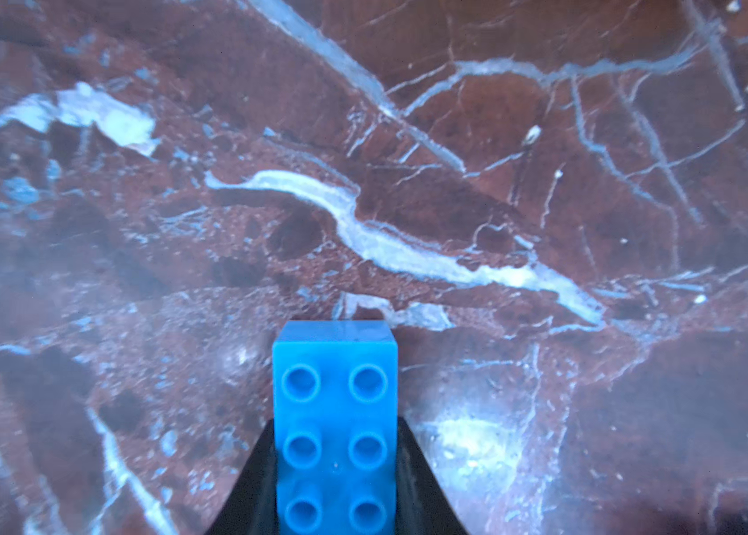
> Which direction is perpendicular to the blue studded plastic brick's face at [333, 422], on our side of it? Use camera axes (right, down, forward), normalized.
(0.11, 0.06, -0.99)
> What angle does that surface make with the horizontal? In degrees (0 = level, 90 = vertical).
5°
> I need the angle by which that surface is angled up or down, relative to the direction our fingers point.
Up by 23°
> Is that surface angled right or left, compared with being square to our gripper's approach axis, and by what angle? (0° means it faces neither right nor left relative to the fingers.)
Left by 1°
